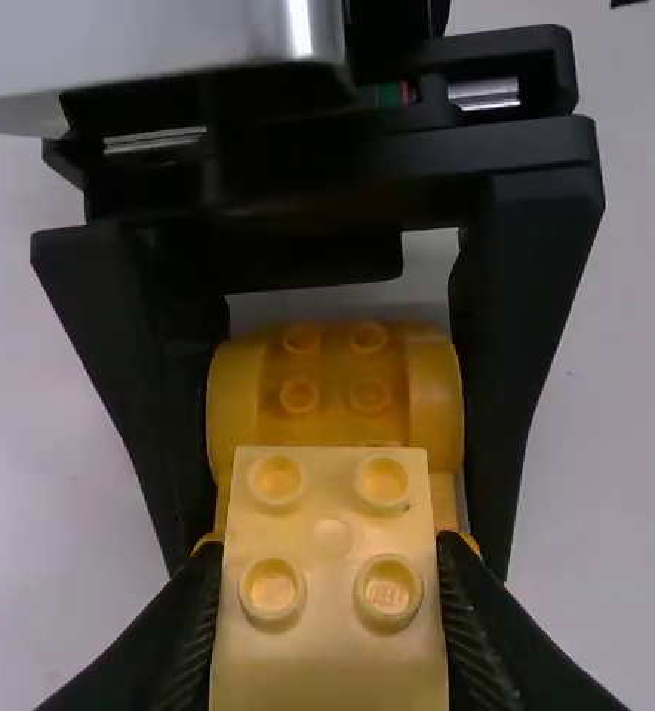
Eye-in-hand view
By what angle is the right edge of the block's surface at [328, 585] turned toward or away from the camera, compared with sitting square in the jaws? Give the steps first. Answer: Normal (right, down, forward): x=-0.03, y=-0.55, z=-0.83
Line between the fingertips: x=1.00, y=-0.01, z=0.00
Result: 1° toward
